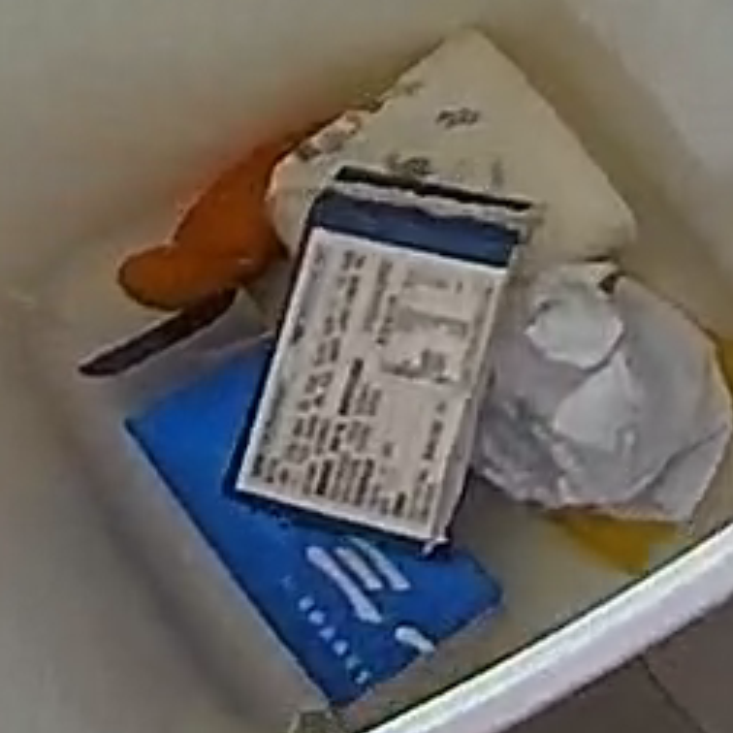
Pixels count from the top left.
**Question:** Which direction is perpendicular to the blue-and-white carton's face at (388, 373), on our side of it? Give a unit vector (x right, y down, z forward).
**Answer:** (-0.18, 0.02, -0.98)

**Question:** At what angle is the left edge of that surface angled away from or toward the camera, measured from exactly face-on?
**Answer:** 10° away from the camera.

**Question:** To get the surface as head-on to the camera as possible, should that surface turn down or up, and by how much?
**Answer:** Turn it 2° up.

